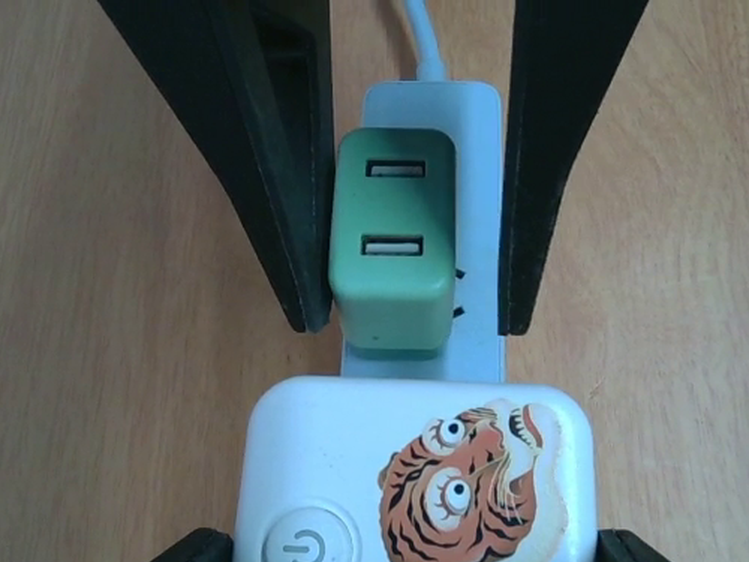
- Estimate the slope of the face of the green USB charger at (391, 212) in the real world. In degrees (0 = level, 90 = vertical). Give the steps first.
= Normal (right, down, forward): x=-0.09, y=-0.34, z=-0.94
Up: x=-0.09, y=-0.42, z=-0.90
Result: 5°.
